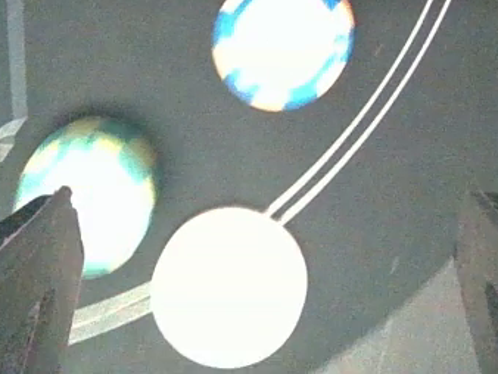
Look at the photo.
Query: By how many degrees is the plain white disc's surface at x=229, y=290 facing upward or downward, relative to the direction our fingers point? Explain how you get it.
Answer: Normal (right, down, forward): x=-0.05, y=0.33, z=-0.94
Fingers: x=0.02, y=-0.67, z=0.74
Result: 23 deg up
